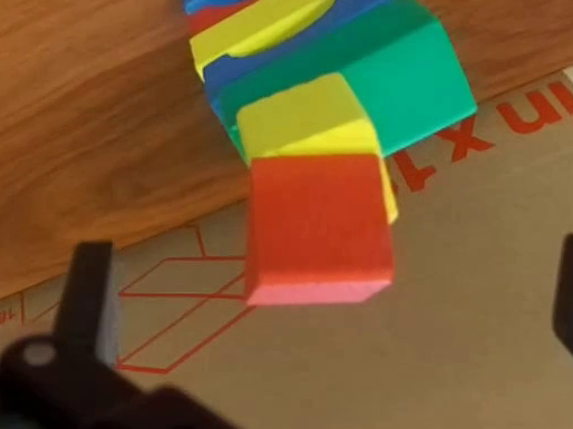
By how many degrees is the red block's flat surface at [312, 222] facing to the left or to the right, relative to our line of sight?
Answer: To the left by 1°
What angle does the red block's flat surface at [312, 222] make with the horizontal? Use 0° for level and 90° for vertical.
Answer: 68°
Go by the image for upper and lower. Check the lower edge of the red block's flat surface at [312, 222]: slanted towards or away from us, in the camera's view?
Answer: Towards us
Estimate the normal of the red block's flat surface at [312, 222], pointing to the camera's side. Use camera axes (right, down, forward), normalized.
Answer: [-0.04, -0.53, -0.84]
